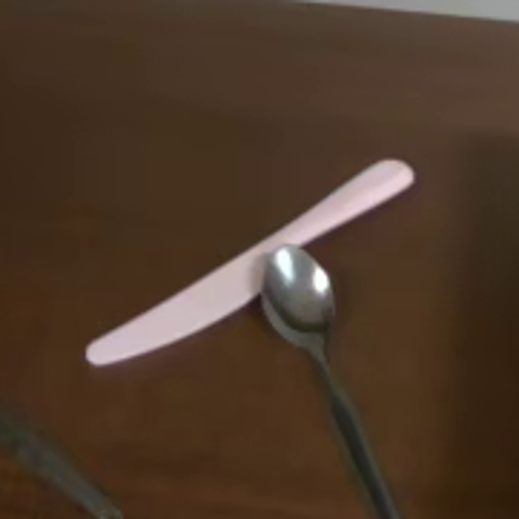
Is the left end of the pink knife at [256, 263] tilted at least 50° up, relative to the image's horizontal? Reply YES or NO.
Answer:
NO
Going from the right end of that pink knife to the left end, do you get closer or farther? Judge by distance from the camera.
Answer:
closer
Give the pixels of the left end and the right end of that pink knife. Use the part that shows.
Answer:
[95, 372] and [405, 162]
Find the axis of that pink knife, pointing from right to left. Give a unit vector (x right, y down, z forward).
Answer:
(-0.71, 0.48, -0.52)
